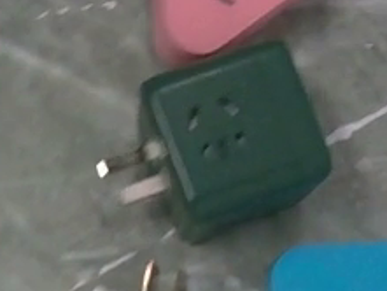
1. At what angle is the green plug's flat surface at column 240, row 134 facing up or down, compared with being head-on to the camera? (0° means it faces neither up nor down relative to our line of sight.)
18° up
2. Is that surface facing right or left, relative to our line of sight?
right
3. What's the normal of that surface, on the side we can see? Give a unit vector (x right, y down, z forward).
[0.13, -0.29, -0.95]
